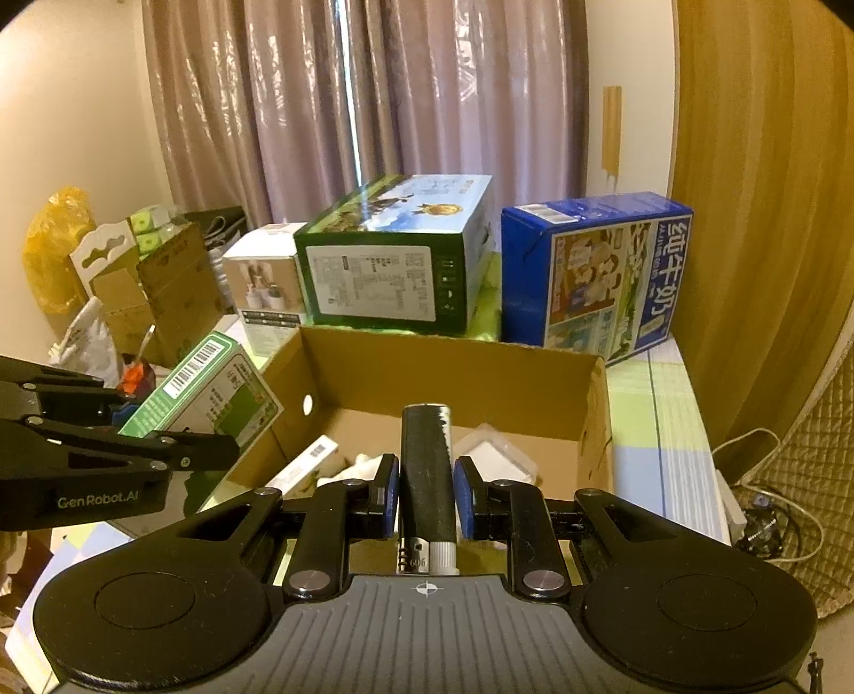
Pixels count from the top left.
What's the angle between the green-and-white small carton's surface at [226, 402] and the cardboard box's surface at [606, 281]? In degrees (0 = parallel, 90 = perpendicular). 36°
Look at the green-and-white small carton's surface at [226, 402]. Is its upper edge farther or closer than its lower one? closer
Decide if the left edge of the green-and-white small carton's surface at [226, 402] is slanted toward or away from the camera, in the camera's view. toward
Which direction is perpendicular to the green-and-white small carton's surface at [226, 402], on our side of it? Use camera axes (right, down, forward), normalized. x=0.84, y=0.20, z=-0.51
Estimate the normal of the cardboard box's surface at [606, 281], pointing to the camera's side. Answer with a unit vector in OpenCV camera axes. x=0.38, y=0.50, z=-0.78
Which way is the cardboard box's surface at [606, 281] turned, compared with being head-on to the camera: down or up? down
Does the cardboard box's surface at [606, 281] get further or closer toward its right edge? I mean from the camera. further
